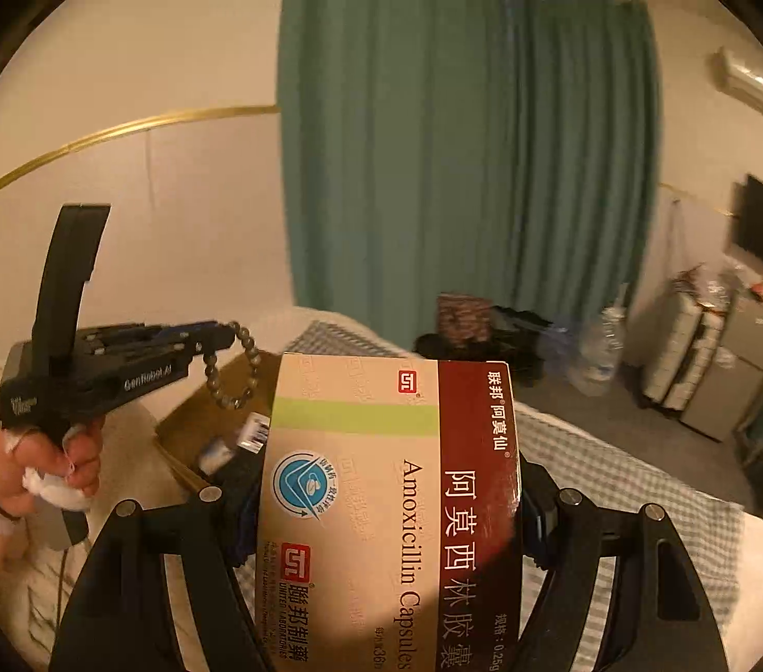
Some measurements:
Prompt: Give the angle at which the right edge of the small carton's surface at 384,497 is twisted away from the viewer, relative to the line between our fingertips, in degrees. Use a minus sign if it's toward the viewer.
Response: 1

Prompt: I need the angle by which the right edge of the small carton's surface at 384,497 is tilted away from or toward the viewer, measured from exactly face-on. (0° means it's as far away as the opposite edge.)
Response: 0°.

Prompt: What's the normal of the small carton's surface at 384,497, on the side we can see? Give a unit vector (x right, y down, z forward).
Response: [0.00, -0.57, -0.82]

